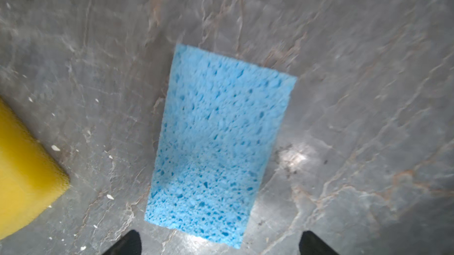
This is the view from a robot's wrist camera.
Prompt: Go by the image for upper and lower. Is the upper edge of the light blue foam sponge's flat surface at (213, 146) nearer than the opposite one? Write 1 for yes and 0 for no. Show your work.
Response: Normal (right, down, forward): [-0.04, 0.11, -0.99]
Result: 1

